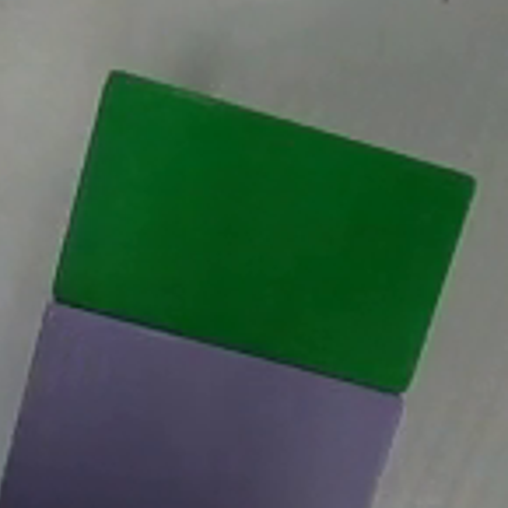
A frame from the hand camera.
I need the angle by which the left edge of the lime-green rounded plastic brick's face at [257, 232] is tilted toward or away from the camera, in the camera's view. Toward the camera by 6°.
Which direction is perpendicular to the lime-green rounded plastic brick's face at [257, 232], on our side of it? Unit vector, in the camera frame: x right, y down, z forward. [0.10, 0.03, -0.99]
